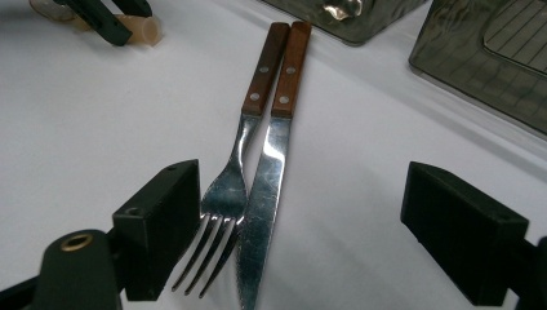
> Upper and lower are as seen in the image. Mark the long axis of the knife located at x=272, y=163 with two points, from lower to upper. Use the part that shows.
x=241, y=308 and x=302, y=21
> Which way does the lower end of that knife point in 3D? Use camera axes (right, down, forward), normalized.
[-0.18, 0.84, -0.52]
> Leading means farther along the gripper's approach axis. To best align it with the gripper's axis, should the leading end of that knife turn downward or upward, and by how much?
Turn it 41 degrees downward.
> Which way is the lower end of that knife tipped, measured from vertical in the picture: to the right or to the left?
To the left.
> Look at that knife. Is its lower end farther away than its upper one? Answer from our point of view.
No.
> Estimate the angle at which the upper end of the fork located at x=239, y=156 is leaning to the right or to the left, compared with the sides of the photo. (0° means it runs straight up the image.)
17 degrees to the right.
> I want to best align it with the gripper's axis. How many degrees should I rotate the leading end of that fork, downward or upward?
Turn it 41 degrees downward.
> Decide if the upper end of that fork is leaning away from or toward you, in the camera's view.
Away from me.
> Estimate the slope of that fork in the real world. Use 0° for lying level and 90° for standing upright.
4 degrees.
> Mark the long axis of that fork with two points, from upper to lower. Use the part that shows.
x=279, y=21 and x=197, y=297
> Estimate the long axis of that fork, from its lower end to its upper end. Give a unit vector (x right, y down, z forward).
[0.19, -0.84, 0.51]
